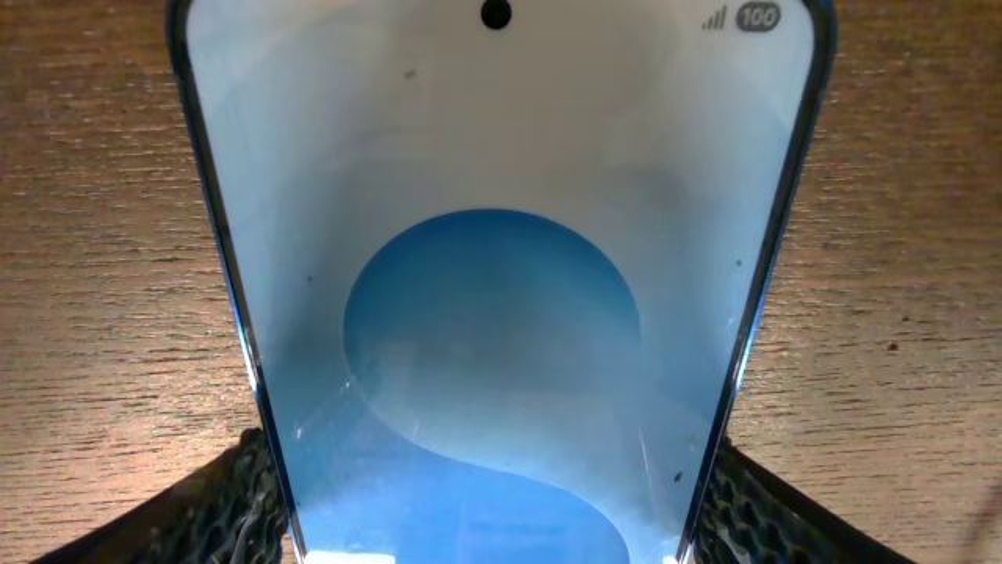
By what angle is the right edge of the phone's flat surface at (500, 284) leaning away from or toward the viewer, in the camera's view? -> toward the viewer by 1°
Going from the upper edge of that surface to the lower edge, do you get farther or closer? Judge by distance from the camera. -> farther
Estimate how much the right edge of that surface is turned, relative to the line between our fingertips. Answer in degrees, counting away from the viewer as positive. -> -1
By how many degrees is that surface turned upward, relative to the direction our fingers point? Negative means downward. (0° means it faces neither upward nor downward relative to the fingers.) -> 0
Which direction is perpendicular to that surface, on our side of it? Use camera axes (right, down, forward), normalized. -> [-0.02, 0.45, -0.90]
